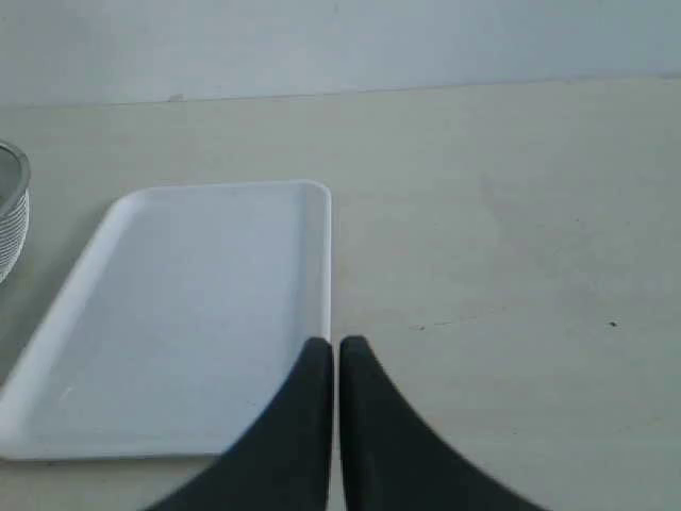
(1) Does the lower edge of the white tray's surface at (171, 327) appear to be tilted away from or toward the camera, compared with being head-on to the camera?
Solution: toward the camera
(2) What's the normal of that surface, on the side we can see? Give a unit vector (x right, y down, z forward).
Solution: [-0.05, -0.77, -0.64]
